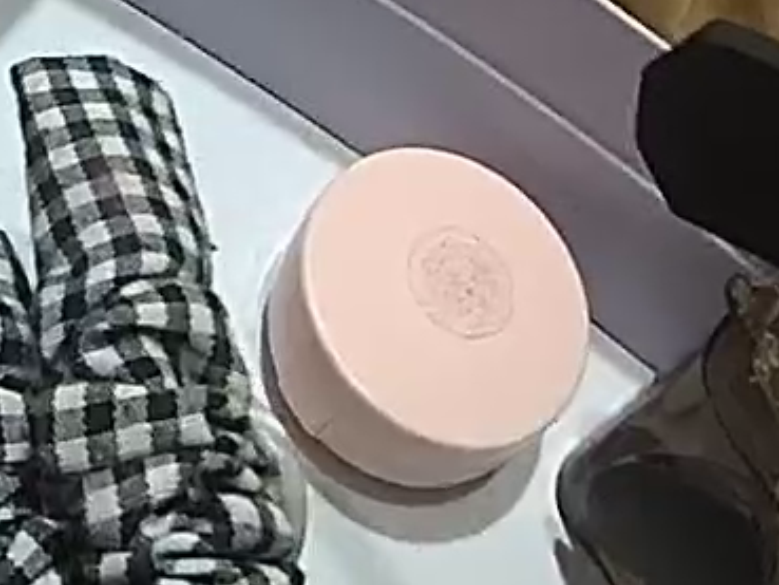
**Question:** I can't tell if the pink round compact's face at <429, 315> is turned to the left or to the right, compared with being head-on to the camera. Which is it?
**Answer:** To the right

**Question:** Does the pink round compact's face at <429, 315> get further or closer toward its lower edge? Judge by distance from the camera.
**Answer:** Closer

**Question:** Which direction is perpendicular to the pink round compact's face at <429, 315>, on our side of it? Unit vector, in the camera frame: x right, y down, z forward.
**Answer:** (0.38, -0.43, -0.82)

